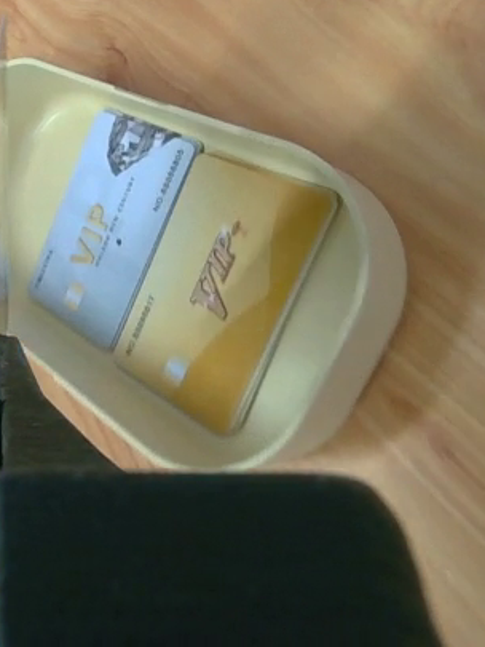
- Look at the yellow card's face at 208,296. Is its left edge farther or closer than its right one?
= farther
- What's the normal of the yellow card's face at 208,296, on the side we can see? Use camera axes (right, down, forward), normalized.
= (-0.48, -0.05, -0.88)
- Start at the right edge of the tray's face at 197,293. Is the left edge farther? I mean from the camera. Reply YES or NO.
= YES
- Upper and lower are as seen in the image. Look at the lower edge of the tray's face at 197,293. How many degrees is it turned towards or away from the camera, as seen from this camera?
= towards by 5 degrees
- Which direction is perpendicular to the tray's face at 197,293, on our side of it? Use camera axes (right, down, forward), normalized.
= (-0.44, -0.04, -0.89)
